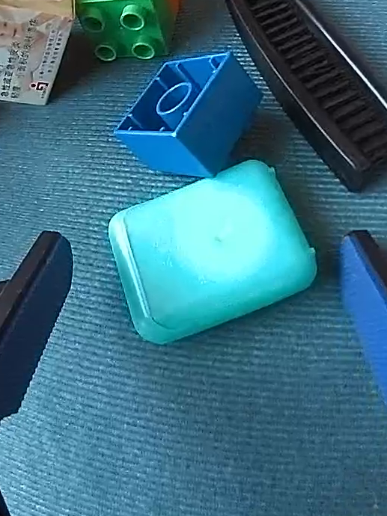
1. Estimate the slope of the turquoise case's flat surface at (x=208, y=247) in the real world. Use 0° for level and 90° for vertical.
3°
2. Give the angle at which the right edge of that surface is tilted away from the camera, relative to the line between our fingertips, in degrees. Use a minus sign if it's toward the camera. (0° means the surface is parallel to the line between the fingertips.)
-10
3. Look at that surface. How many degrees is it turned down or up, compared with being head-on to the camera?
17° up
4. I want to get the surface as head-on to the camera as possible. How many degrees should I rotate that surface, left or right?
turn it 10° right
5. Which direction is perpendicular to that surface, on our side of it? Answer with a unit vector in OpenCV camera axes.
(-0.19, -0.27, -0.94)
